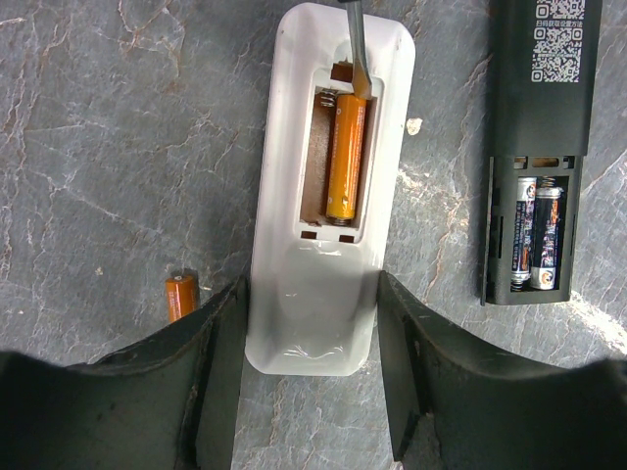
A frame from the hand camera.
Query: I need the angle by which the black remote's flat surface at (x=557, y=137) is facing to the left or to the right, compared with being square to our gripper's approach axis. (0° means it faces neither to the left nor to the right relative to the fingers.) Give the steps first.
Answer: Normal (right, down, forward): (0.02, 0.19, -0.98)
Fingers: (0.00, -0.76, 0.65)
Result: 2 degrees right
